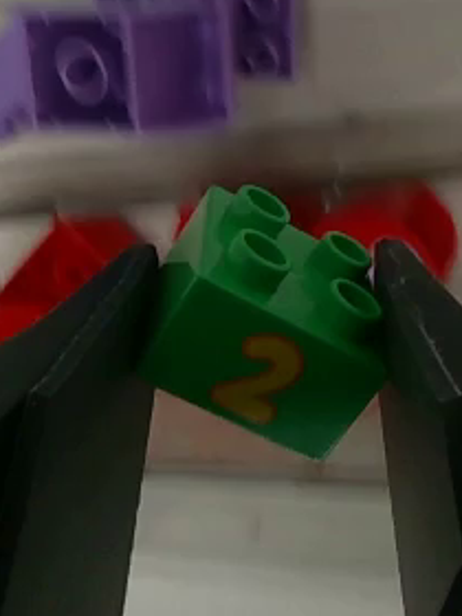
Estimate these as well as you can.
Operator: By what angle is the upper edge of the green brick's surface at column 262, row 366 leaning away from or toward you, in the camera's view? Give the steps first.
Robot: Normal (right, down, forward): x=-0.12, y=0.52, z=-0.85
Result: toward me by 35°
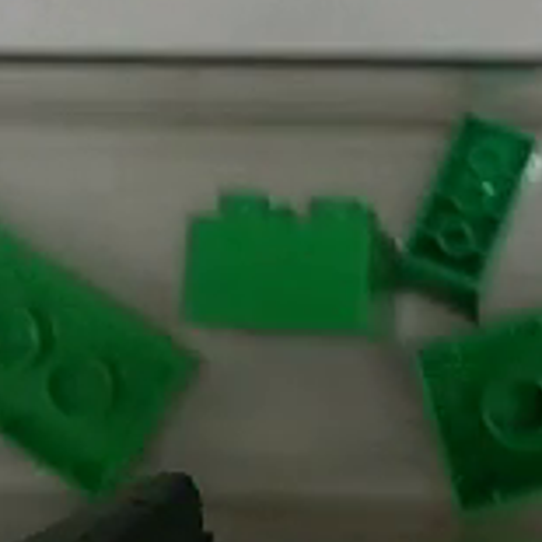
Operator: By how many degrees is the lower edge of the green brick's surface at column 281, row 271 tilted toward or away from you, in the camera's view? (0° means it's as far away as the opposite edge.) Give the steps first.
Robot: Normal (right, down, forward): x=-0.28, y=-0.07, z=-0.96
Result: toward me by 4°
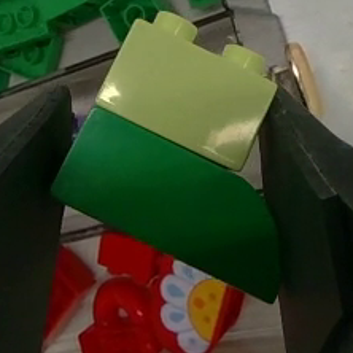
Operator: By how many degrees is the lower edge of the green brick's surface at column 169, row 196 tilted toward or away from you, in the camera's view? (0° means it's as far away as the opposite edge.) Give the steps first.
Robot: Normal (right, down, forward): x=0.00, y=-0.05, z=-1.00
Result: toward me by 1°
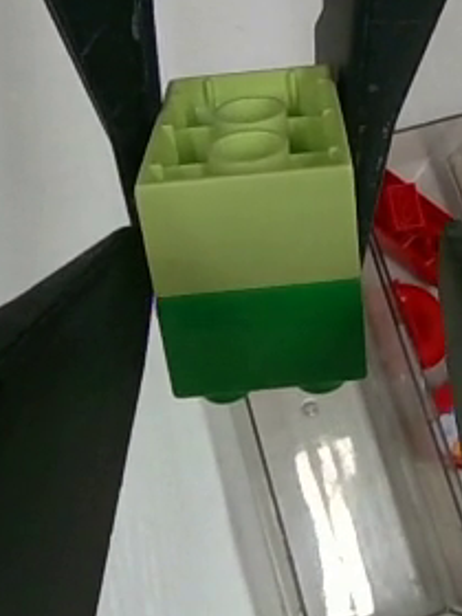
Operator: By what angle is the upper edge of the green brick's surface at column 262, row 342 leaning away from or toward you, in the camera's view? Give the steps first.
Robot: Normal (right, down, forward): x=-0.04, y=0.54, z=-0.84
Result: toward me by 35°
